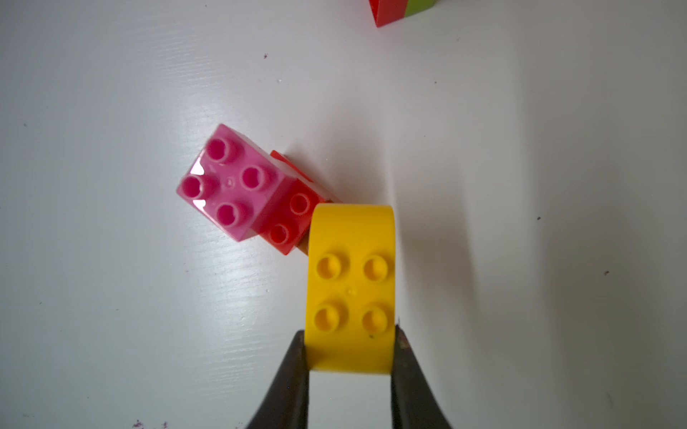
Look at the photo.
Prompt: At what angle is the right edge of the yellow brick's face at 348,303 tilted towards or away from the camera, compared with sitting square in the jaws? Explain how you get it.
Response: Normal (right, down, forward): x=-0.06, y=-0.11, z=-0.99
Line between the fingertips: x=1.00, y=0.01, z=-0.01
Result: 3° towards the camera

